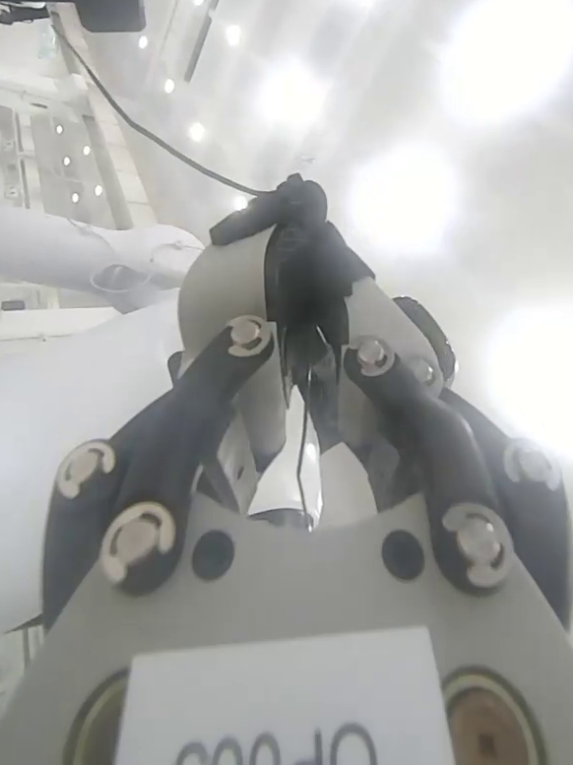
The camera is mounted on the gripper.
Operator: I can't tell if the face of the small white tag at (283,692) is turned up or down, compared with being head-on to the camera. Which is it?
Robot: up
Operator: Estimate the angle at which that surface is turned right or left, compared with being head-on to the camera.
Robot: right by 1°
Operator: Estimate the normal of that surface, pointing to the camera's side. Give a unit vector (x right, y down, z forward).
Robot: x=0.02, y=-0.59, z=-0.81
